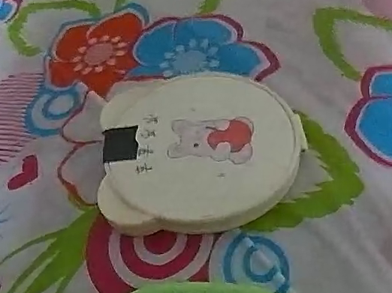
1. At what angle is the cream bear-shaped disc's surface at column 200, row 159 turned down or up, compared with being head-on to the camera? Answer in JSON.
{"direction": "up", "degrees": 36}
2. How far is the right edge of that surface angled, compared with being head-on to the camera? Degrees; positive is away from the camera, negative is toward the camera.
-10
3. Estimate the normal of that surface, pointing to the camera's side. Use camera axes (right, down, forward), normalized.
[-0.15, -0.60, -0.78]
